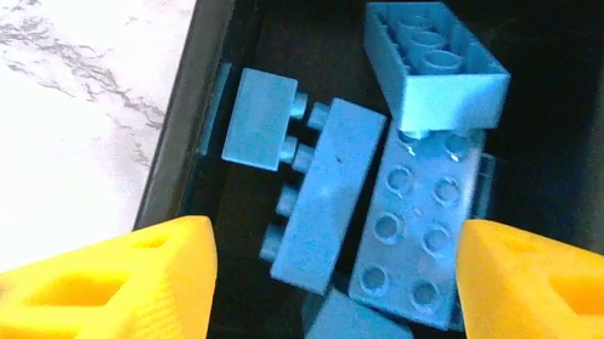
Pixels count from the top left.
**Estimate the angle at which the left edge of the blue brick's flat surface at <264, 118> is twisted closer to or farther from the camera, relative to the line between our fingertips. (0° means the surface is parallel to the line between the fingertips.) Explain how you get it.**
Normal (right, down, forward): (0.08, 0.06, -0.99)
Line between the fingertips: (1.00, 0.02, -0.08)
Result: 9 deg closer

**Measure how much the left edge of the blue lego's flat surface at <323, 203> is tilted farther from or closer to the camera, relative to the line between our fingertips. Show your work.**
Normal (right, down, forward): (0.02, 0.04, -1.00)
Line between the fingertips: (1.00, 0.02, -0.08)
Result: 6 deg closer

